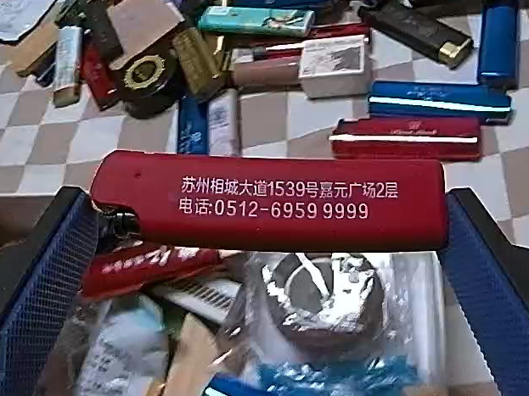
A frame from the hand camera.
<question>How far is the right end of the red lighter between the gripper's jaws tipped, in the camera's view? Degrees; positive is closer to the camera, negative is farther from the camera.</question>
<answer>2</answer>
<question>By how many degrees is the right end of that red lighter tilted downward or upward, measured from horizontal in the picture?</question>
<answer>downward by 2 deg</answer>
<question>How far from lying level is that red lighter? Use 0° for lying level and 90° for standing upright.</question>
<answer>16 deg</answer>
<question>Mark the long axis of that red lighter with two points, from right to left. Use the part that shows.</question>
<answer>(448,204) and (89,195)</answer>
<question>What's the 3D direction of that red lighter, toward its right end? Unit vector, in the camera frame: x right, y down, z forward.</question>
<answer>(1.00, 0.03, -0.03)</answer>
